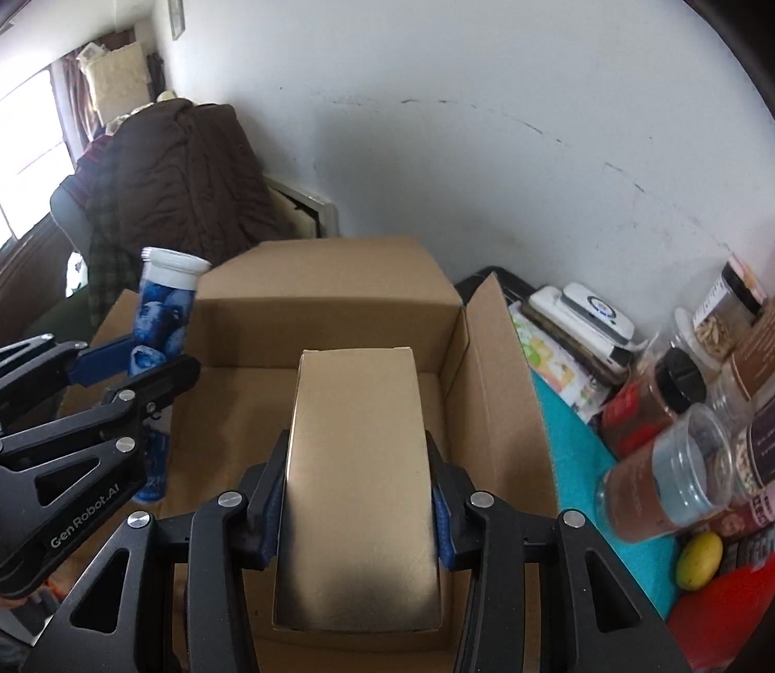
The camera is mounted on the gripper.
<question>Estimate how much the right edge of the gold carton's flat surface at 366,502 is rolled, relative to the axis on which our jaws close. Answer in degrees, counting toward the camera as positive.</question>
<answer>3</answer>
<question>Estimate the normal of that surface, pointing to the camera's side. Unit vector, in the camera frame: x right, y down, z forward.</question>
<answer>(0.02, -0.60, -0.80)</answer>
